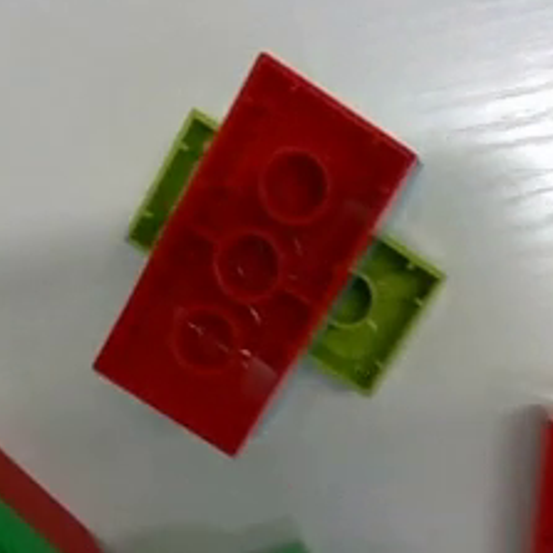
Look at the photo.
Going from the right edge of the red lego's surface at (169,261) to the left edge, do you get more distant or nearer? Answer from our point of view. more distant
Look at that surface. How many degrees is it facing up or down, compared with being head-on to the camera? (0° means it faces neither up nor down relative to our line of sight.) 2° down
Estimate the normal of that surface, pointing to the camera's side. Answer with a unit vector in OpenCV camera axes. [-0.19, 0.04, -0.98]
